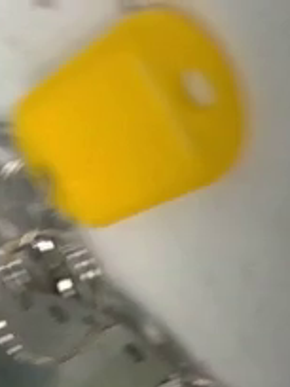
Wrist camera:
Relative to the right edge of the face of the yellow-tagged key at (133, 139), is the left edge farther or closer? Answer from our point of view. Farther
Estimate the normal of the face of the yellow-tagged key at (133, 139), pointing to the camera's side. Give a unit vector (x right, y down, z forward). (-0.65, 0.43, -0.63)
